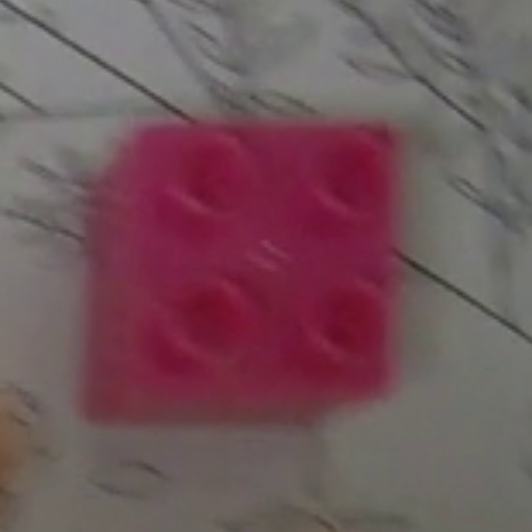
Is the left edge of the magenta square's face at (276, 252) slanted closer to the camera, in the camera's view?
yes
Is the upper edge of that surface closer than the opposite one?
no
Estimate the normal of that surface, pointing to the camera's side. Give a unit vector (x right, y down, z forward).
x=0.31, y=-0.25, z=-0.92
